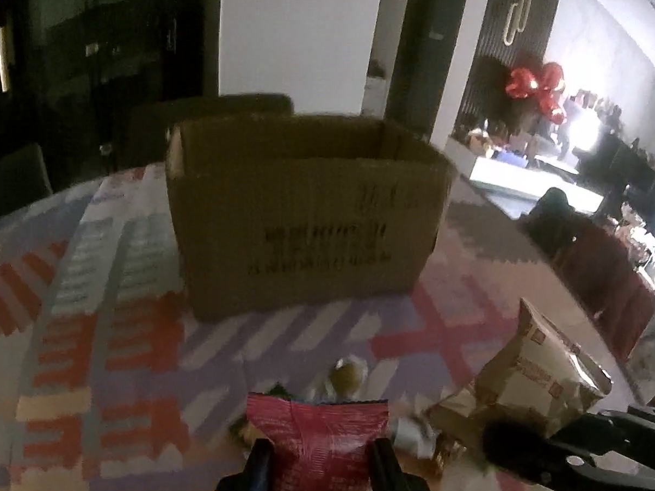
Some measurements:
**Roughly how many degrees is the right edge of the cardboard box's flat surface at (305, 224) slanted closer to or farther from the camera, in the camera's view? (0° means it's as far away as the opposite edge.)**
17 degrees farther.

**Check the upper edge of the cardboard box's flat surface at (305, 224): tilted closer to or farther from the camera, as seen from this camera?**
Closer.

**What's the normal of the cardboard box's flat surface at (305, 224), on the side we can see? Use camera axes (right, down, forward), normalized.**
(0.28, 0.61, -0.74)

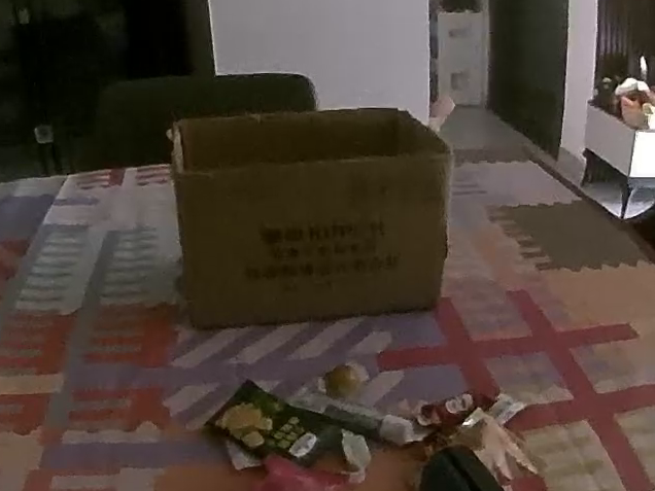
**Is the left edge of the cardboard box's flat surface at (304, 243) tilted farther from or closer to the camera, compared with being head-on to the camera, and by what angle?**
10 degrees closer.

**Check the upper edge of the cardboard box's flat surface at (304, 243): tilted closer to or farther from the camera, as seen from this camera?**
Closer.

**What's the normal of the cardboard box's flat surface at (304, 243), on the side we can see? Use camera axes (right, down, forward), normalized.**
(0.18, 0.48, -0.86)

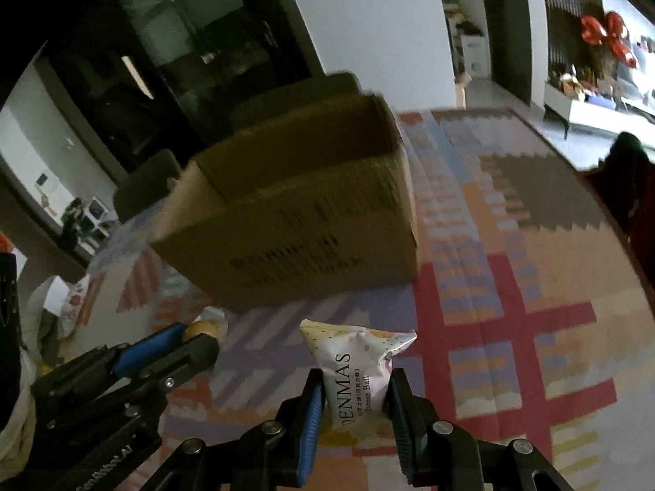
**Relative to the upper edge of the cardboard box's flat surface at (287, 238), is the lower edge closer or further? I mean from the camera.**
Further.

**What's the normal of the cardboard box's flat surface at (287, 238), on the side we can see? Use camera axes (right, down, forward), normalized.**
(-0.01, 0.77, -0.64)

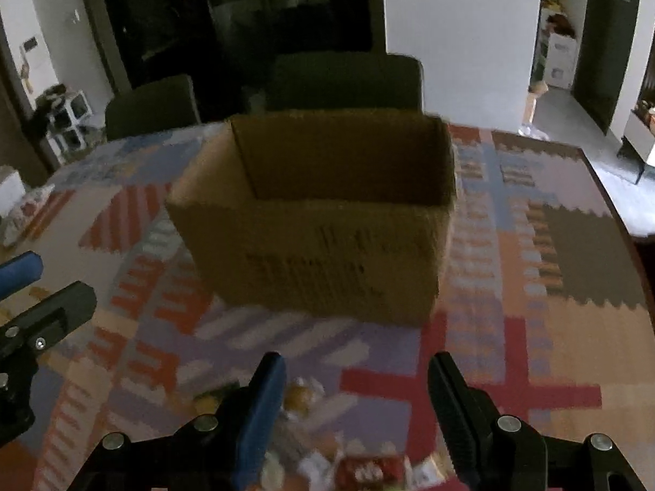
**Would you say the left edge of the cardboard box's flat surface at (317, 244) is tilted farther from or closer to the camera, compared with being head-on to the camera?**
Farther.

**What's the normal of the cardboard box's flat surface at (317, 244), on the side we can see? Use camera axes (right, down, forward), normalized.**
(-0.22, 0.75, -0.62)

